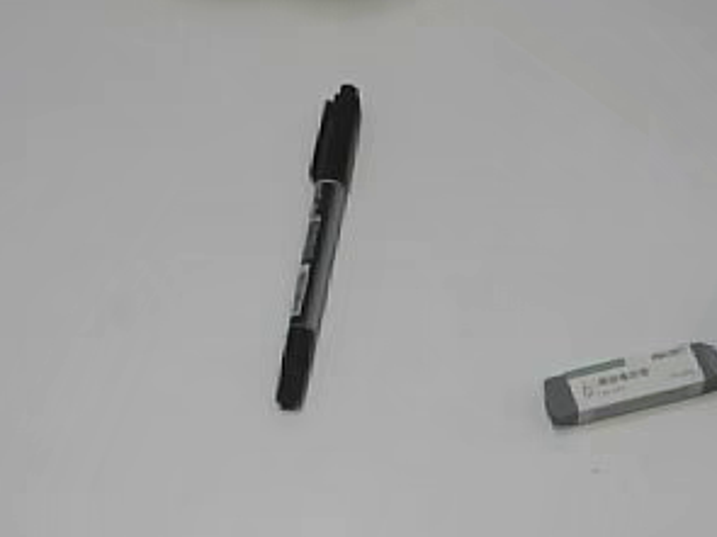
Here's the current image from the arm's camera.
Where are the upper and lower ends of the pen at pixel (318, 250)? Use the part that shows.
(349, 85) and (287, 410)
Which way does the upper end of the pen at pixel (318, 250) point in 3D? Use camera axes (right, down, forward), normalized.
(0.14, -0.79, 0.60)
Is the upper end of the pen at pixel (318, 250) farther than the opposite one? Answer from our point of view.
yep
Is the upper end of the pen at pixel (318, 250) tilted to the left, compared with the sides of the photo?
nope
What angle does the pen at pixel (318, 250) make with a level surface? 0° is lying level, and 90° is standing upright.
2 deg
